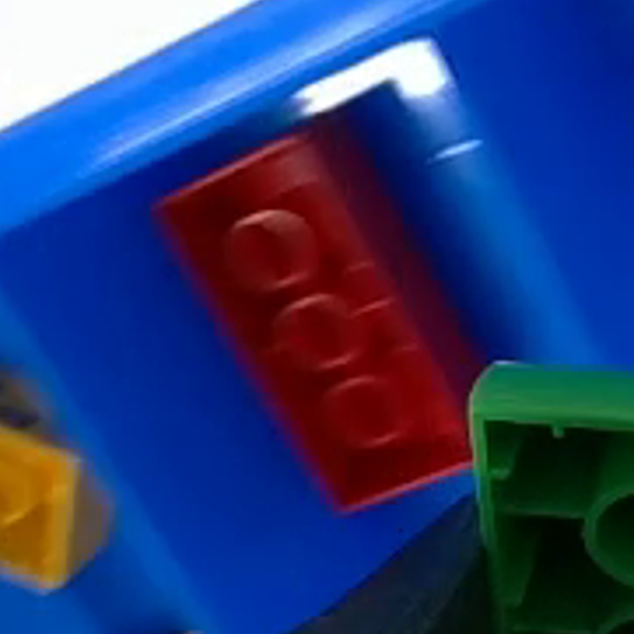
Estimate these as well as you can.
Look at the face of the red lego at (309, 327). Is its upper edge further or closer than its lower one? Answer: closer
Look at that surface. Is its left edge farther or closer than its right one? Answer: farther
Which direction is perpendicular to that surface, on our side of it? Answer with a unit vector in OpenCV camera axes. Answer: (-0.32, 0.35, -0.88)
